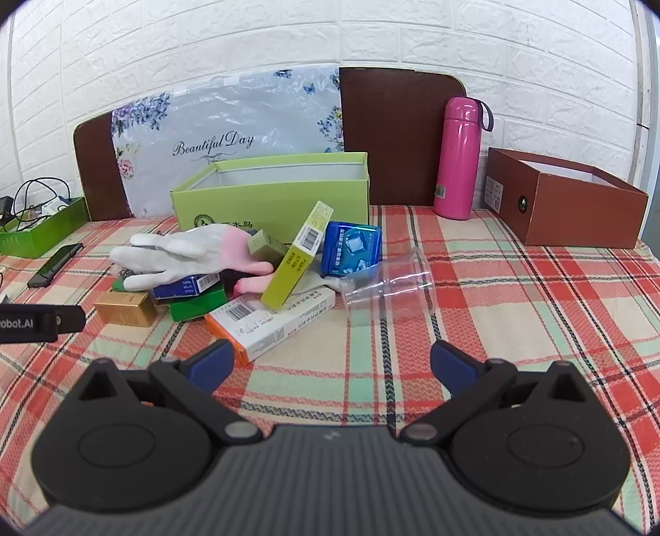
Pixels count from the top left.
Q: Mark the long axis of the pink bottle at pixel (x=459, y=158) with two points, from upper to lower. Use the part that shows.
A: (x=465, y=97) and (x=450, y=219)
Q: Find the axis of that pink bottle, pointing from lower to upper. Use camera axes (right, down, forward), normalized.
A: (0.07, -0.92, -0.38)
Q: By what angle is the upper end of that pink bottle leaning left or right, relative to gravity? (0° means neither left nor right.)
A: 2 deg right
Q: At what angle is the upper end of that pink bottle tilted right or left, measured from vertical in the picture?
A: 7 deg right
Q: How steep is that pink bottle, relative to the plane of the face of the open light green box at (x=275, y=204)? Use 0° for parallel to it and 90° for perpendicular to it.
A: 14 deg
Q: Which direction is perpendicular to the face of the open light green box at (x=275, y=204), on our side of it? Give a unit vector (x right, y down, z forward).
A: (-0.10, 0.58, -0.81)
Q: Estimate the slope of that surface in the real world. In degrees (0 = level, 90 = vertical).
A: 89 deg
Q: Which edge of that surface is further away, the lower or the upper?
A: lower
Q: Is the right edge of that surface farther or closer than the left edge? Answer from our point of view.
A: closer
